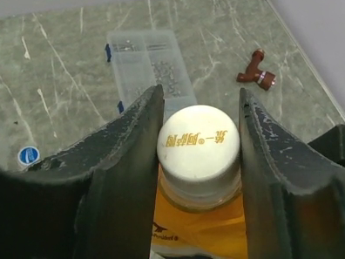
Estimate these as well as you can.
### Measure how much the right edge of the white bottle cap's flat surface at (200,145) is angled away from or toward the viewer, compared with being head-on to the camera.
2° toward

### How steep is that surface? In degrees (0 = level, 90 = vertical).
23°

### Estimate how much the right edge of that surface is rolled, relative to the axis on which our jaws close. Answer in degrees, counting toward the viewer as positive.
0

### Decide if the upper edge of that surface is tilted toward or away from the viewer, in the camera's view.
Away

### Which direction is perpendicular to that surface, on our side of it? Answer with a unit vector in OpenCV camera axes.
x=-0.10, y=-0.43, z=-0.90

